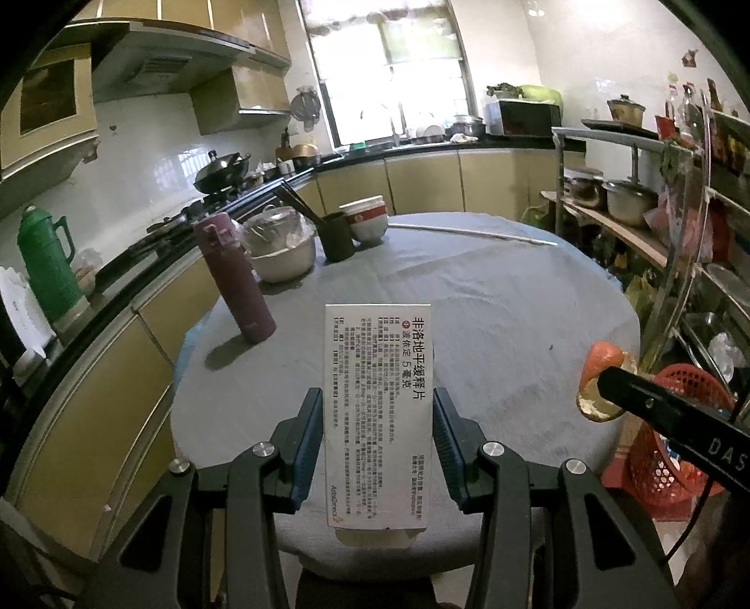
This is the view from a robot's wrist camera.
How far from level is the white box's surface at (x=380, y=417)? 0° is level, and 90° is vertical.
42 degrees
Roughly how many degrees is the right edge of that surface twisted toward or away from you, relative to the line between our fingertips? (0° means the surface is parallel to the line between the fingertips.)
3 degrees toward
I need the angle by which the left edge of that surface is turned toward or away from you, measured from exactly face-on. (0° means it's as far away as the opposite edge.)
1 degree away
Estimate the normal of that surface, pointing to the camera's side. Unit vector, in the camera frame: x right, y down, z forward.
(-0.03, -0.26, -0.97)
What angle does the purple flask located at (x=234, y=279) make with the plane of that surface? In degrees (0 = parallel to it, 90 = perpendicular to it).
49 degrees
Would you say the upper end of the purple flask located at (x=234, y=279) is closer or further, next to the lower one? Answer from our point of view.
closer
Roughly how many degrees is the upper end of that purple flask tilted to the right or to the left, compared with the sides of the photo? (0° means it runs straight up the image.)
25 degrees left
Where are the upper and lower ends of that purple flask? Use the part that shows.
(x=207, y=217) and (x=264, y=340)
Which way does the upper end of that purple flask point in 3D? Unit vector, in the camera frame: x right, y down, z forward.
(-0.19, -0.81, -0.56)
